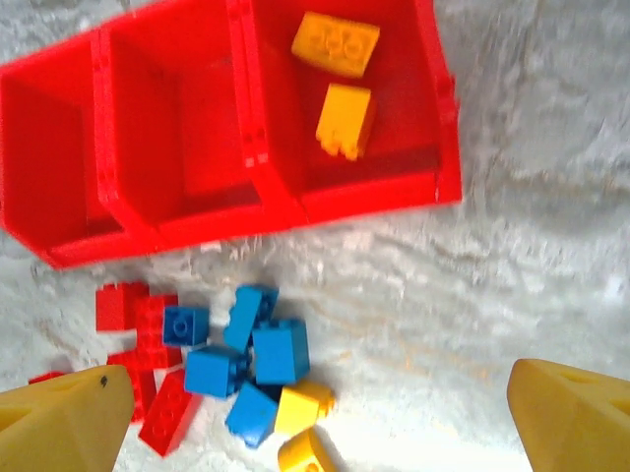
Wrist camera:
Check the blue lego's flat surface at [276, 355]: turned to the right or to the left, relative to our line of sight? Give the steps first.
Normal (right, down, forward): (-0.31, -0.08, -0.95)
Result: left

